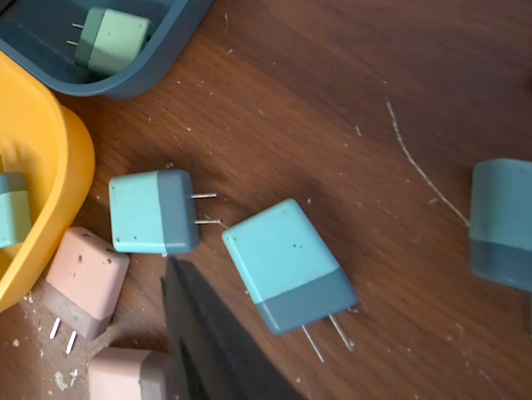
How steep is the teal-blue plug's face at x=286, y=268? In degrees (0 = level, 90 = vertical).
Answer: 5°.
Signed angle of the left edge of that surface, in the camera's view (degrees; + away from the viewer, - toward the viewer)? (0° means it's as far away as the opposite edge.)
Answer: 3
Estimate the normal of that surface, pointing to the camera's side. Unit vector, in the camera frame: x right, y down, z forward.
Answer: (-0.09, -0.05, -0.99)
